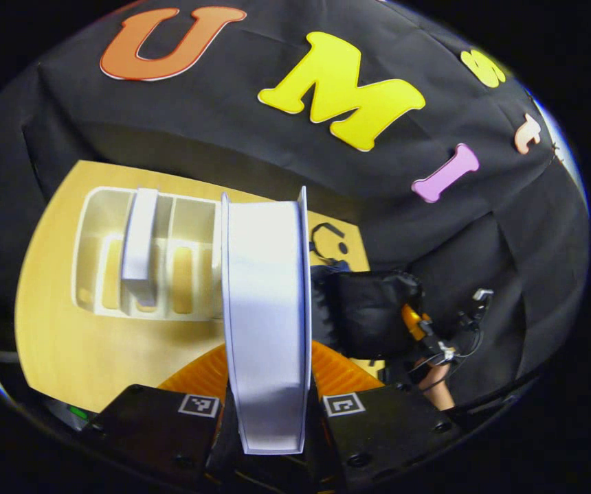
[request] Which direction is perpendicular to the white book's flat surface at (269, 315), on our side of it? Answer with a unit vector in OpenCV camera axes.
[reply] [0.16, -0.20, -0.97]
